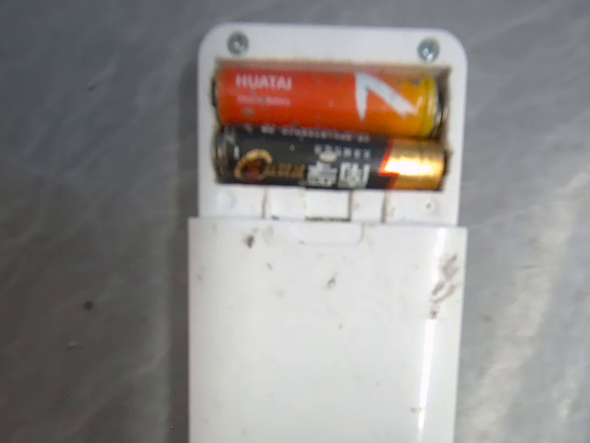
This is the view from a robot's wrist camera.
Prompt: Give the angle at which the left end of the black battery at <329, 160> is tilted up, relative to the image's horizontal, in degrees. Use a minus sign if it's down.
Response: 4

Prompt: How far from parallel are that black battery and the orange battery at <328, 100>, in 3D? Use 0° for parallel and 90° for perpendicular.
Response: 1 degree

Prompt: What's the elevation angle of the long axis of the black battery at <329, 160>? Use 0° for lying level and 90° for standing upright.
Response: 3 degrees

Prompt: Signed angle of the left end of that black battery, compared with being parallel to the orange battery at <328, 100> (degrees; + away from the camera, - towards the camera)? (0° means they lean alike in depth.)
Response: 1

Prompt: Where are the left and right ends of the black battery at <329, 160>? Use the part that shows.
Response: <213, 151> and <445, 168>

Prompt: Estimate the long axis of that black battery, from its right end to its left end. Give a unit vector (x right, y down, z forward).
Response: x=-1.00, y=-0.05, z=0.05

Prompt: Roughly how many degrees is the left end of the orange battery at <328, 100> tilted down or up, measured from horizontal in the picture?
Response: 4 degrees up

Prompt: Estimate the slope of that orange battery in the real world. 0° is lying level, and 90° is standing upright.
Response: 4 degrees

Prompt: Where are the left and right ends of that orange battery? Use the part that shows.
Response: <212, 92> and <444, 108>

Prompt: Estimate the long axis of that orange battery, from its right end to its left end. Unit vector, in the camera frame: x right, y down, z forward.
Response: x=-1.00, y=-0.05, z=0.04

